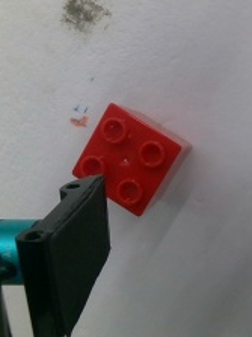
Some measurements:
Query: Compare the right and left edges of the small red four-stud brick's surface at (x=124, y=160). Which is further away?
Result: the left edge
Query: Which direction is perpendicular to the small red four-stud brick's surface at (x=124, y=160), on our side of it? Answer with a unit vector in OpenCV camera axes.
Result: [-0.28, 0.02, -0.96]
